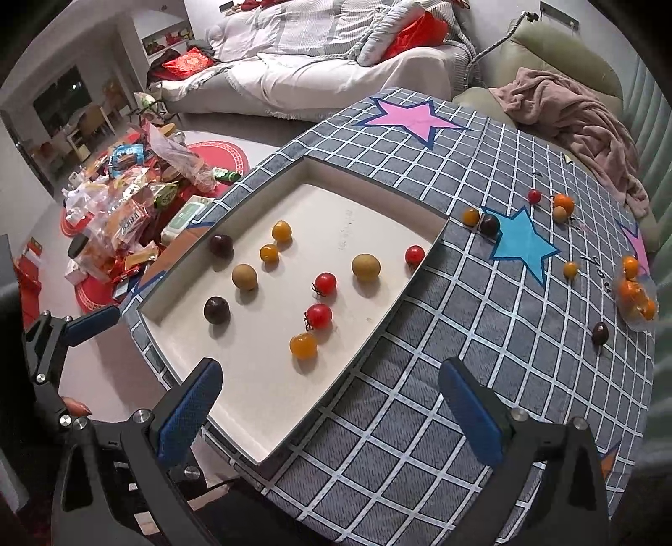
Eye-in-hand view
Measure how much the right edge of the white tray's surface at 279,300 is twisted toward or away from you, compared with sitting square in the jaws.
toward by 6 deg

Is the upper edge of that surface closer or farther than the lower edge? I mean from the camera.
farther

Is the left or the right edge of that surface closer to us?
right

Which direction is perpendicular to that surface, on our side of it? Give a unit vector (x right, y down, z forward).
[-0.07, -0.51, -0.86]

